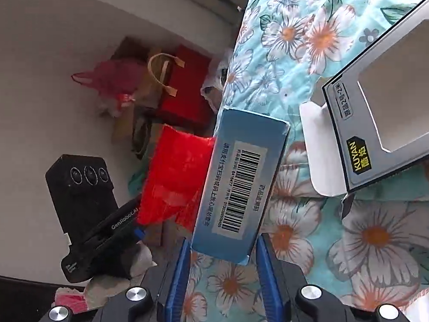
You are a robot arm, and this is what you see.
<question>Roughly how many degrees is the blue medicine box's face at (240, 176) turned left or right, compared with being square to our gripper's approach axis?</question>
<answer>left by 13 deg</answer>
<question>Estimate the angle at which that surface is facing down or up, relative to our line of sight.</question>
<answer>down by 11 deg</answer>
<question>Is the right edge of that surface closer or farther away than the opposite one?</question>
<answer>closer</answer>
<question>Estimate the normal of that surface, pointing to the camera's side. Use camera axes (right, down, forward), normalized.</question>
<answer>[-0.25, 0.14, -0.96]</answer>
